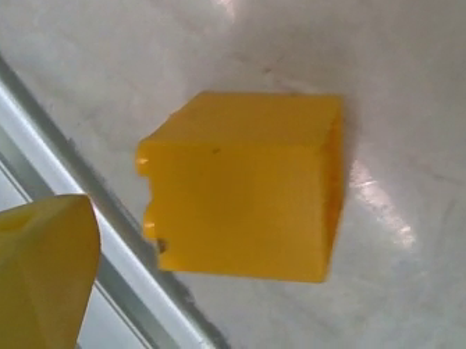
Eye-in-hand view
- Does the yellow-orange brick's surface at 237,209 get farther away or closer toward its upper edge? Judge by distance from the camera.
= Closer
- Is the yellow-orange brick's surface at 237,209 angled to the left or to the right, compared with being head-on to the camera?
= To the left
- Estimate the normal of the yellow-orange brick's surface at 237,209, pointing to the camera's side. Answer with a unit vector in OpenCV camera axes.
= x=-0.29, y=0.42, z=-0.86
